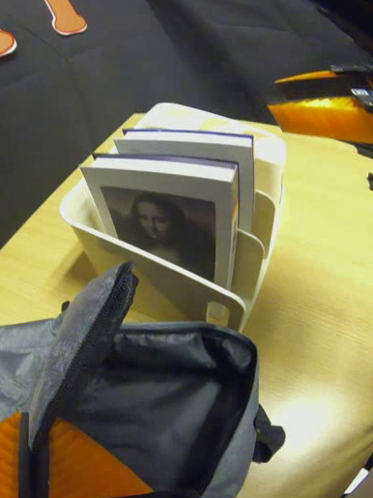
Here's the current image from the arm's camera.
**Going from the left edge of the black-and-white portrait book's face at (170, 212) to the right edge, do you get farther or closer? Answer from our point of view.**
closer

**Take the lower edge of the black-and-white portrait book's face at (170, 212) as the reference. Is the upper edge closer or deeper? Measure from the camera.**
closer

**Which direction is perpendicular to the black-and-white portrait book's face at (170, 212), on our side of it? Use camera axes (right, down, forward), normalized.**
x=-0.38, y=0.66, z=-0.64

